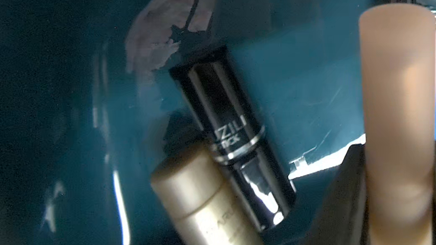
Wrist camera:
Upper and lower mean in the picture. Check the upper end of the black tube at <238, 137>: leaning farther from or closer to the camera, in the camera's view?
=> Closer.
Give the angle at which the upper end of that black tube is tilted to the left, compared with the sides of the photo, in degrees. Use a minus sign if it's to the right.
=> 26
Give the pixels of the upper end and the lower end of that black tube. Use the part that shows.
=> <198, 56> and <280, 222>
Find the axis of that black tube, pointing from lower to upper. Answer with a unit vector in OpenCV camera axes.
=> x=-0.46, y=-0.81, z=-0.37
